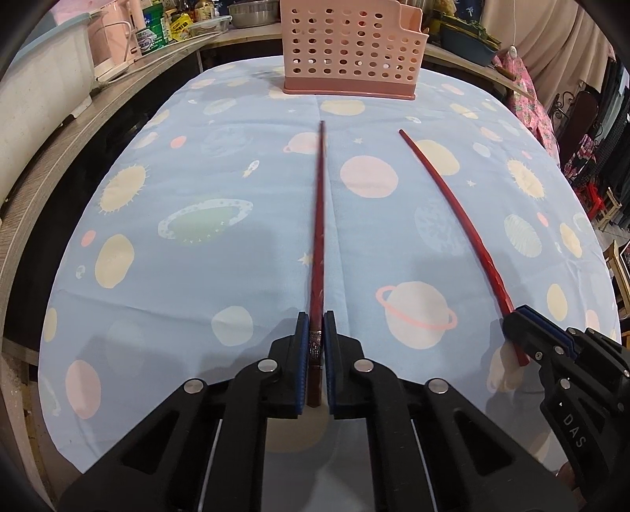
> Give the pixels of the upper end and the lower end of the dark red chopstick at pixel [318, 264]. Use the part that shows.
[322, 120] and [313, 407]
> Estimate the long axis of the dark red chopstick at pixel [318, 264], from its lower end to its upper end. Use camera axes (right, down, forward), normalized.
(0.03, -0.86, 0.51)
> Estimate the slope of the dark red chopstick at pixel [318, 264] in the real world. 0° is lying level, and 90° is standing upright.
2°
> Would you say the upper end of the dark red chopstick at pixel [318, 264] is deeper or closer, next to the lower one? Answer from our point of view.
deeper
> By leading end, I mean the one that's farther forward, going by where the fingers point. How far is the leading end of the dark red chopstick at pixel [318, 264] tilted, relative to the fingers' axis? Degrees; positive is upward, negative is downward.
44
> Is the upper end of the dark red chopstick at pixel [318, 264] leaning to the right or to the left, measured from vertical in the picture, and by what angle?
2° to the right
